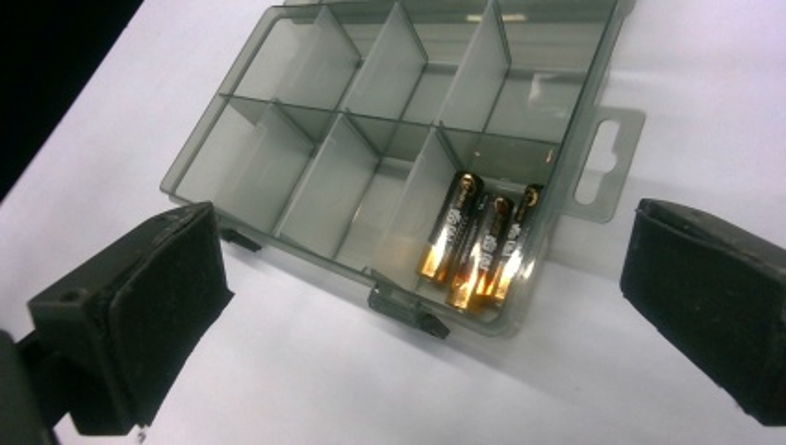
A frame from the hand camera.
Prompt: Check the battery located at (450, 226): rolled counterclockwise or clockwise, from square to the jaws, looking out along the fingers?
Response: clockwise

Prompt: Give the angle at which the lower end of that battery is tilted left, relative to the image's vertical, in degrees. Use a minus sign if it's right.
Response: 22

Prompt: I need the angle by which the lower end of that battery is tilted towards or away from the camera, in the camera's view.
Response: towards by 12°

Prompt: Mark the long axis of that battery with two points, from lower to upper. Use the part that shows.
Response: (429, 279) and (471, 173)

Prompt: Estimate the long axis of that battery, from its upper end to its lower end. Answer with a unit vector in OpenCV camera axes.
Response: x=-0.39, y=0.91, z=-0.16

